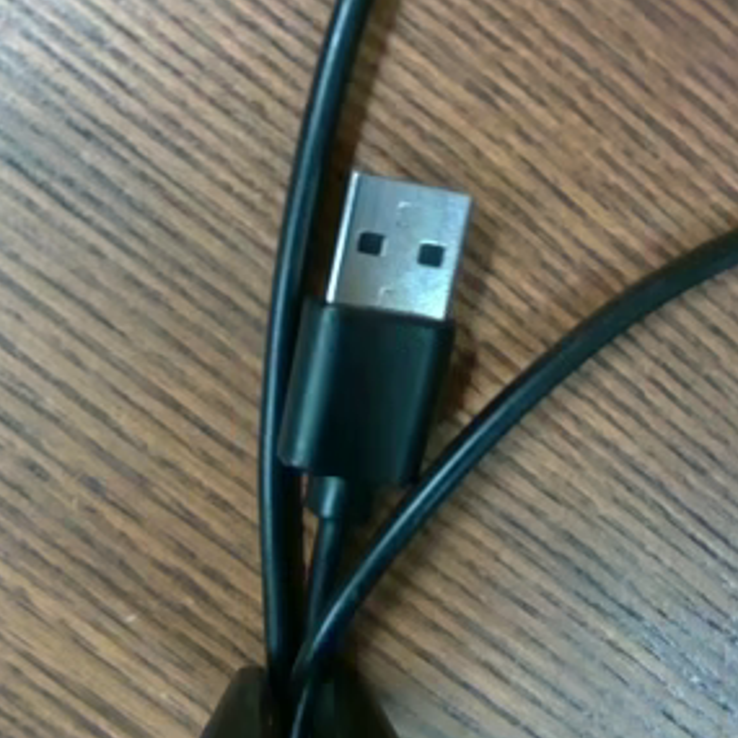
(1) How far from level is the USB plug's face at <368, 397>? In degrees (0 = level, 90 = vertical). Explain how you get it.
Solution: Normal (right, down, forward): [0.07, 0.14, -0.99]
Up: [0.02, 0.16, -0.99]
Result: 3°.
